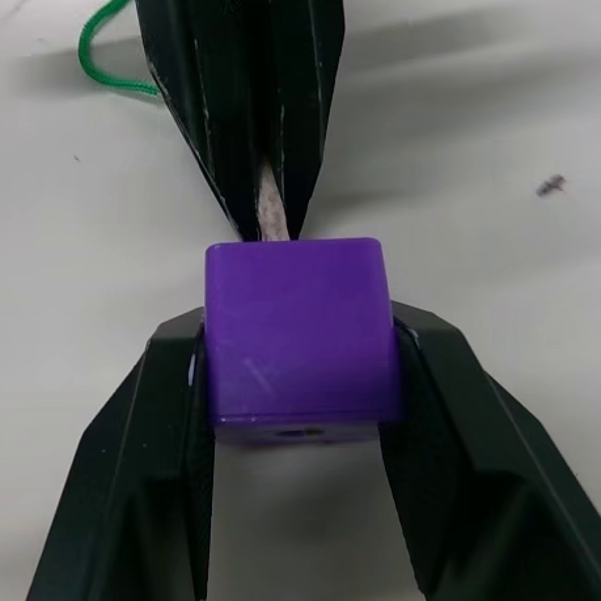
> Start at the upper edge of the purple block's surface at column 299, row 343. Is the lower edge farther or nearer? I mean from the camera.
nearer
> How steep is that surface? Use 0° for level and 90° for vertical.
1°
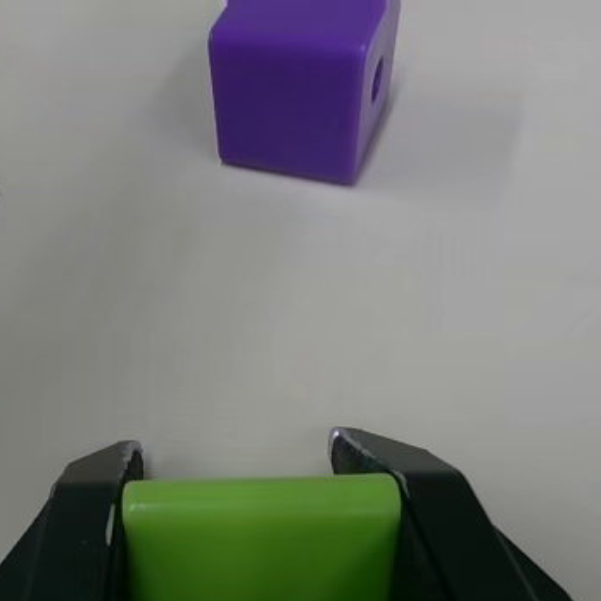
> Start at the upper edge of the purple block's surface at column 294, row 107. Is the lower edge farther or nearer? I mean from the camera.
farther
